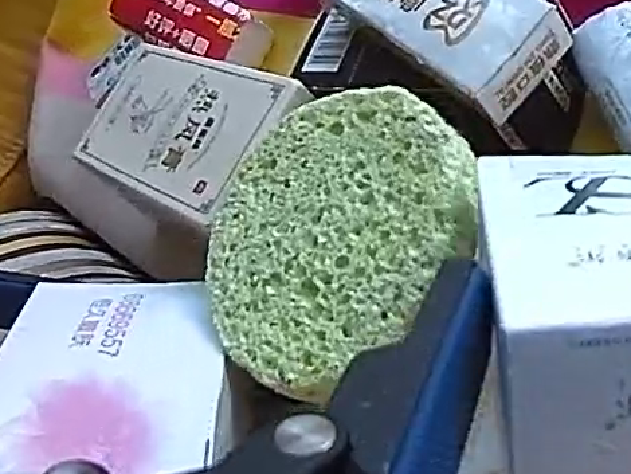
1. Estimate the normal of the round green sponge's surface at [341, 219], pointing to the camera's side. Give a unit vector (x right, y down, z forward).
x=-0.62, y=-0.34, z=-0.71
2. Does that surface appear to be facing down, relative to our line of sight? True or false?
False.
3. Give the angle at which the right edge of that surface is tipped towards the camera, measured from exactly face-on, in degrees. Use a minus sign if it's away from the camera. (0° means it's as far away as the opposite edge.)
39
